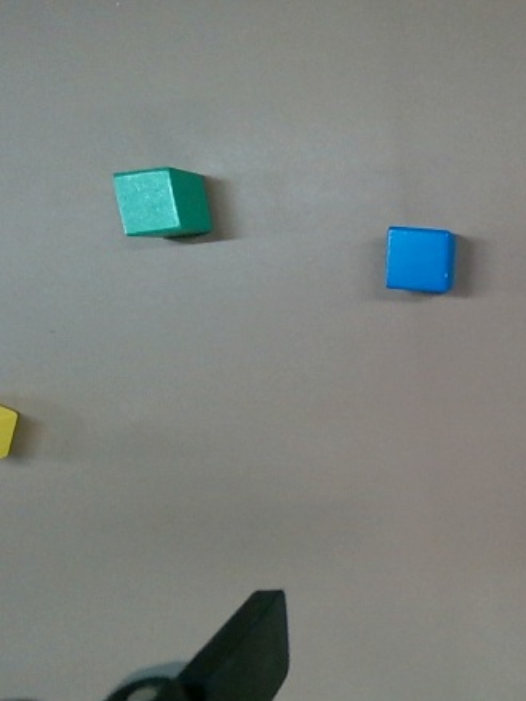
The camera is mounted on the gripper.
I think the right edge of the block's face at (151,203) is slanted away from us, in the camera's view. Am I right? no
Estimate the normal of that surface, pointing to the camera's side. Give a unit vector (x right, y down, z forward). x=-0.43, y=0.17, z=-0.89
